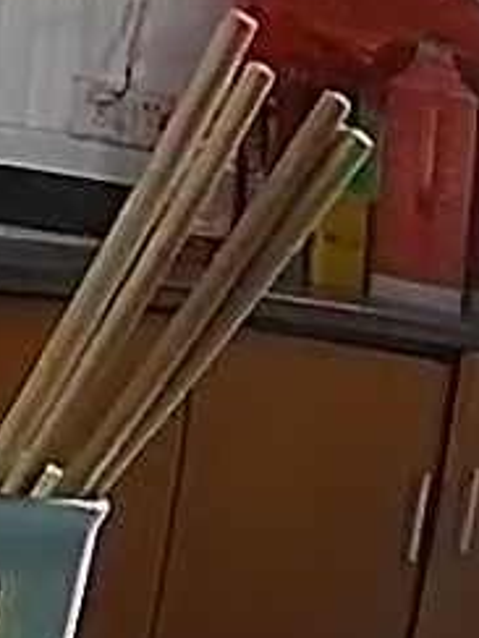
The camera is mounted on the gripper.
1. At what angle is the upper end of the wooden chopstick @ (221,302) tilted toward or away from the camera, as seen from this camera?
Toward the camera by 5°.
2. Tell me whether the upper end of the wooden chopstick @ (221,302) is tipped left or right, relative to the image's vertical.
Right.
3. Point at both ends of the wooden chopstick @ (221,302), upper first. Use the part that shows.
(356,109) and (79,492)
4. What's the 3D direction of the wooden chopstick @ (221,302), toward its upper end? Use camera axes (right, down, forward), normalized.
[0.61, -0.79, -0.09]
